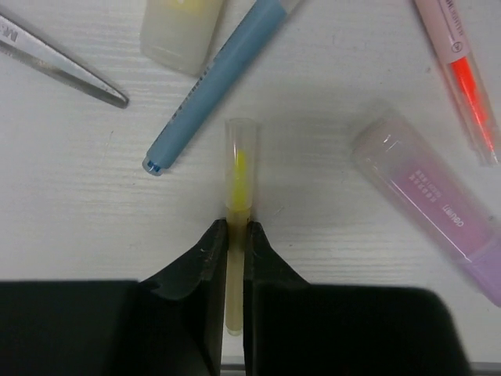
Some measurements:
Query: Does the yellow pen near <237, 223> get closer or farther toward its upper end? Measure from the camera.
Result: Closer.
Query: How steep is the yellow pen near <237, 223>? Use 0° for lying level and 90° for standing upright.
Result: 4°.
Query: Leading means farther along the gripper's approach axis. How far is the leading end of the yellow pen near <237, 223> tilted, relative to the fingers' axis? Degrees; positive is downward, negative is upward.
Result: -61
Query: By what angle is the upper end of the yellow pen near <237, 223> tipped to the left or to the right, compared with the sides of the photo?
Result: To the right by 3°.
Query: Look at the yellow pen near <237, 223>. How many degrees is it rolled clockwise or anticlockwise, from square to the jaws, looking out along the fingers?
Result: Clockwise by 4°.
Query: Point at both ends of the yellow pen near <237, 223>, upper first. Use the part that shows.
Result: <242, 119> and <231, 334>
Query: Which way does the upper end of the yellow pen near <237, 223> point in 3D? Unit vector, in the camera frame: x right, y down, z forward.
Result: (0.06, -0.93, -0.35)
